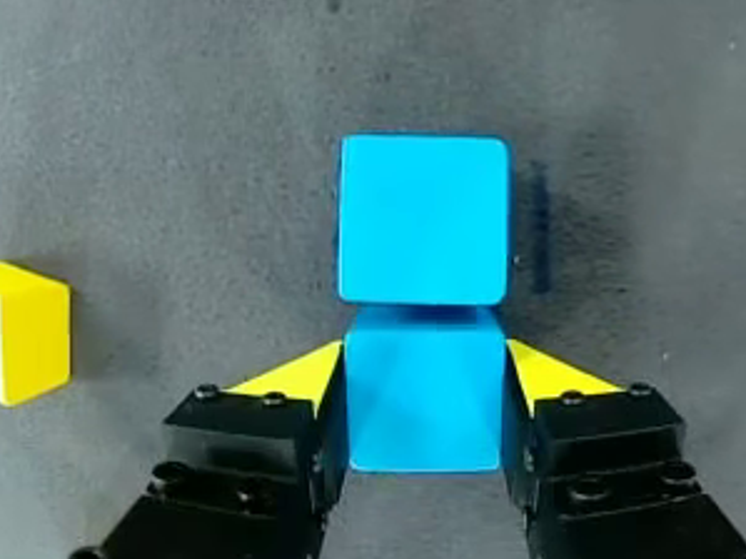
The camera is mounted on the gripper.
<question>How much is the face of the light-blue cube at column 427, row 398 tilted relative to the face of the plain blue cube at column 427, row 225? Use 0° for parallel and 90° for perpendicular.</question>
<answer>5°</answer>
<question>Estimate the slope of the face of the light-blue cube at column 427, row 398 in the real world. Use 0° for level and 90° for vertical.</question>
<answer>5°</answer>
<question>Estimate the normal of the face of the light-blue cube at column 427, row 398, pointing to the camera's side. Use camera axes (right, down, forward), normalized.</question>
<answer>x=-0.11, y=0.06, z=-0.99</answer>
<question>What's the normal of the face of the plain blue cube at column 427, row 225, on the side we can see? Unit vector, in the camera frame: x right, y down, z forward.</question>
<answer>x=-0.13, y=0.14, z=-0.98</answer>
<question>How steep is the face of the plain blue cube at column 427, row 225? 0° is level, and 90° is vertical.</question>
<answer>0°</answer>
